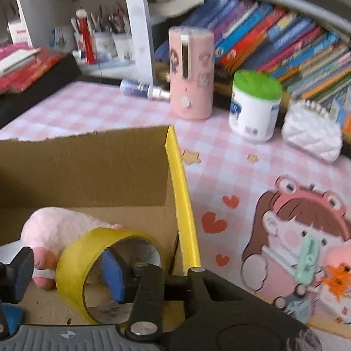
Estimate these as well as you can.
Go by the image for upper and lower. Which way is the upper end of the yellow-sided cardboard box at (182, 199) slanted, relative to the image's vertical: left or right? left
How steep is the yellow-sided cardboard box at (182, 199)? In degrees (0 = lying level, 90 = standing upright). 1°
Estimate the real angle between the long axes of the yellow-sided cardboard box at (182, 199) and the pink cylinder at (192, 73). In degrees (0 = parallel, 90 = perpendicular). 90°
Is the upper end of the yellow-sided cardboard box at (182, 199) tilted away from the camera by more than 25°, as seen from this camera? yes
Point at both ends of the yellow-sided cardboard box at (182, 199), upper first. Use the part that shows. (166, 126) and (191, 273)
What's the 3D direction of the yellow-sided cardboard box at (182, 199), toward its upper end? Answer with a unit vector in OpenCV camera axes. x=-0.13, y=-0.67, z=0.73
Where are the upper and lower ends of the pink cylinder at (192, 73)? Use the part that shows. (189, 26) and (191, 119)
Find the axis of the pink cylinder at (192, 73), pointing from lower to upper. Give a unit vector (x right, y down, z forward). x=0.05, y=-0.74, z=-0.67
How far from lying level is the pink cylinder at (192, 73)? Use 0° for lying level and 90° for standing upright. 88°
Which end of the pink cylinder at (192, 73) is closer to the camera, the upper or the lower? the upper end
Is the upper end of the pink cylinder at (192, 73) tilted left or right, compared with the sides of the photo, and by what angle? left by 1°
